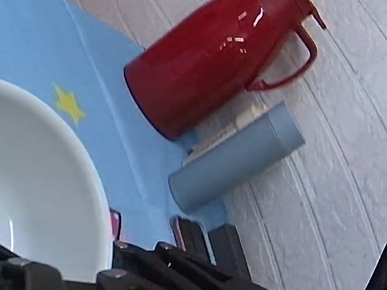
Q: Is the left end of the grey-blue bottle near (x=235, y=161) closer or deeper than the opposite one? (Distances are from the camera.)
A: Deeper
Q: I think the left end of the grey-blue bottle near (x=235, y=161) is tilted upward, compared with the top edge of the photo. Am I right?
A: No
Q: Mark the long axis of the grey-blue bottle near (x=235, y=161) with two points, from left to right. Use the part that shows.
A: (x=173, y=199) and (x=294, y=119)
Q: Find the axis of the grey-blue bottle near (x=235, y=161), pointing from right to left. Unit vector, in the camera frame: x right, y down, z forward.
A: [-0.81, 0.52, 0.29]
